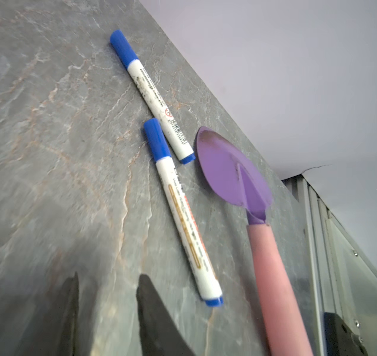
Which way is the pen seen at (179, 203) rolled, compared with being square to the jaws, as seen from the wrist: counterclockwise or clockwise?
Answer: Counterclockwise
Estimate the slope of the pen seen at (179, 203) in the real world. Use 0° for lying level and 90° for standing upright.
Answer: 1 deg
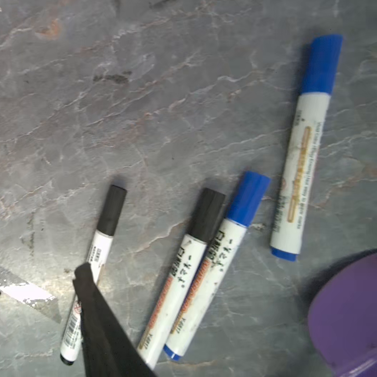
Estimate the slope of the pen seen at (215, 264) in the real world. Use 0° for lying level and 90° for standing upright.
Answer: 1 deg
